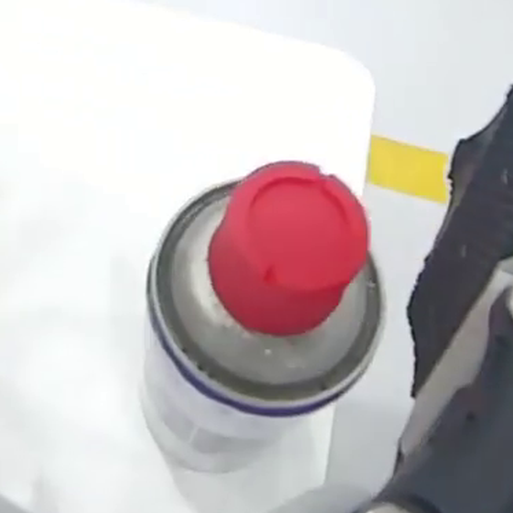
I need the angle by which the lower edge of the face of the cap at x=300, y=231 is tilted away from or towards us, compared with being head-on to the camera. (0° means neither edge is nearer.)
Towards by 15 deg.
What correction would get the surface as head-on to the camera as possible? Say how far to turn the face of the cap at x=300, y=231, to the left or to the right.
Turn it left by 7 deg.
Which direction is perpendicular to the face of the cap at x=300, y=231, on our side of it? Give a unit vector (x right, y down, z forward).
(0.07, -0.22, -0.97)
